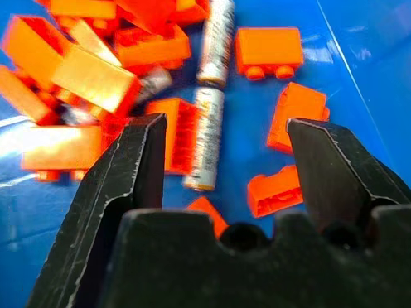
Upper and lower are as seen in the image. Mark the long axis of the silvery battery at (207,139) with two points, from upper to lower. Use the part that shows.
(211,87) and (204,191)

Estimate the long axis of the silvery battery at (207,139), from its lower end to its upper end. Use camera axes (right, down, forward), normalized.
[0.08, -0.97, 0.22]

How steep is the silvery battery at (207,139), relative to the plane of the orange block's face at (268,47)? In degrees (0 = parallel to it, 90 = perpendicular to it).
5 deg

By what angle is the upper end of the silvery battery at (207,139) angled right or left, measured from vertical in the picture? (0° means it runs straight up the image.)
right by 4 deg

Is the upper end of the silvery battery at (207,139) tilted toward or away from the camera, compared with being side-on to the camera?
away from the camera

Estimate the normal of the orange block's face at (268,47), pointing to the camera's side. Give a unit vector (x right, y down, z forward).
[0.08, -0.12, -0.99]

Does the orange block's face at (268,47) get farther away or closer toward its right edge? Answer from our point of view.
farther away

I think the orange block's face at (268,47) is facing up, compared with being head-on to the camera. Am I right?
yes

